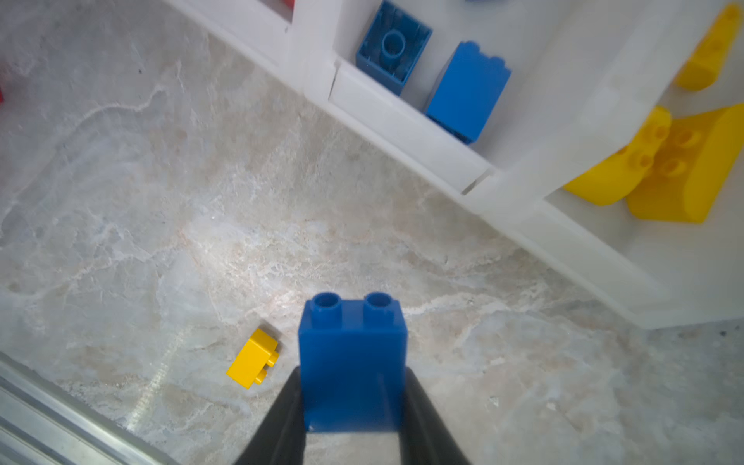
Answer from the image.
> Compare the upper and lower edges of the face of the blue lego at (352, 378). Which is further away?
Lower.
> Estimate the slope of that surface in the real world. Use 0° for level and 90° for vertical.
10°.
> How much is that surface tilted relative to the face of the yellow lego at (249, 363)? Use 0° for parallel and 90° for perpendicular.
11°.
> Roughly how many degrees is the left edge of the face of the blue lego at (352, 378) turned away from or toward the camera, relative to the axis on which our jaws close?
0°.
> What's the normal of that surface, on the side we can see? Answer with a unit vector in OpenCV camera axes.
[0.08, 0.28, -0.96]
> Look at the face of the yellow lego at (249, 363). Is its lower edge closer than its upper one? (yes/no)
No.
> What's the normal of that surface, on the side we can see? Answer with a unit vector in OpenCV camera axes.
[0.06, 0.10, -0.99]
